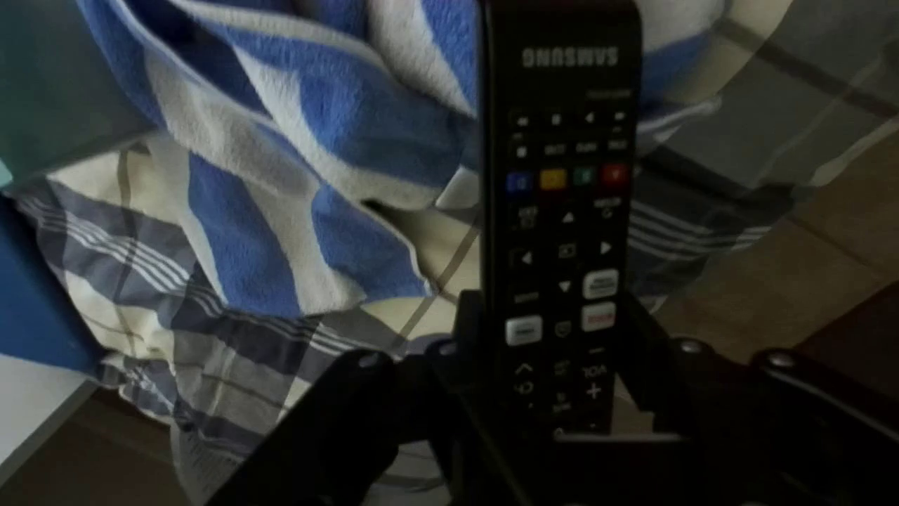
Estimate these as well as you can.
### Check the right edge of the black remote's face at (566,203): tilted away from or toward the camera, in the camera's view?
away

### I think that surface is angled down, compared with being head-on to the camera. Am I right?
yes

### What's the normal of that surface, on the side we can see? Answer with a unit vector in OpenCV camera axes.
(0.25, 0.29, -0.92)

